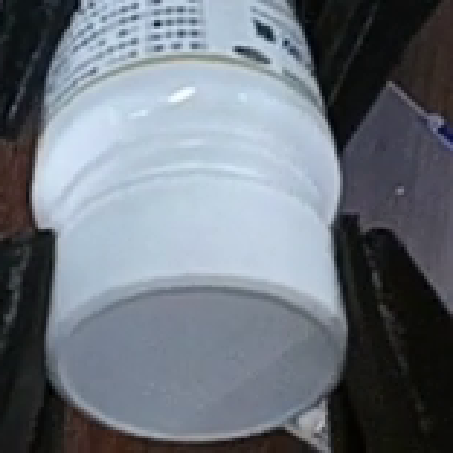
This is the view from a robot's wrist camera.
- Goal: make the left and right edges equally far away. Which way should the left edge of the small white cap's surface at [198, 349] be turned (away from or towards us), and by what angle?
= turn it away from us by 5°
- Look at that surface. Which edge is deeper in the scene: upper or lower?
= lower
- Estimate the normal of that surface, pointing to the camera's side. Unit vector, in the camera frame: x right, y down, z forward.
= x=0.08, y=0.69, z=-0.72
